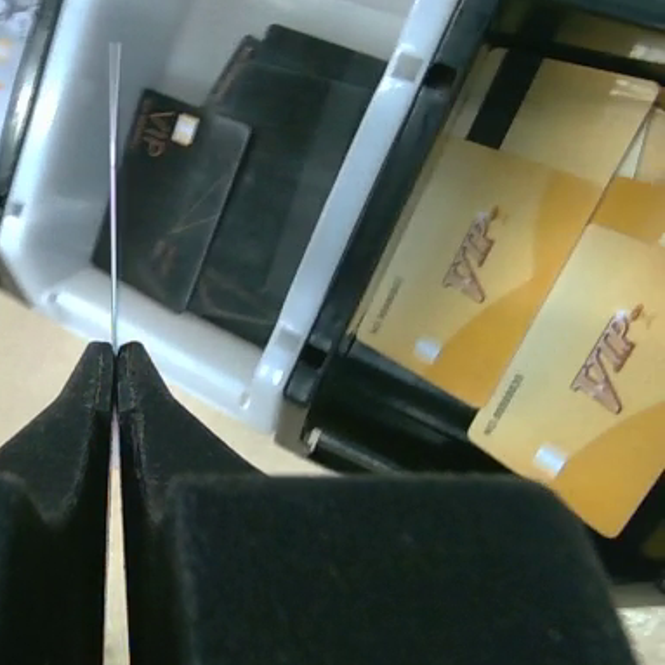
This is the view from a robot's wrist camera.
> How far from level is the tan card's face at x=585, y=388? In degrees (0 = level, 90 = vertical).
29°
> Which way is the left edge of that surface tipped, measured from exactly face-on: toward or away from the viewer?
away
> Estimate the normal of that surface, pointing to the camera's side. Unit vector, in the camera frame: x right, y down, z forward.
x=-0.59, y=-0.02, z=-0.81
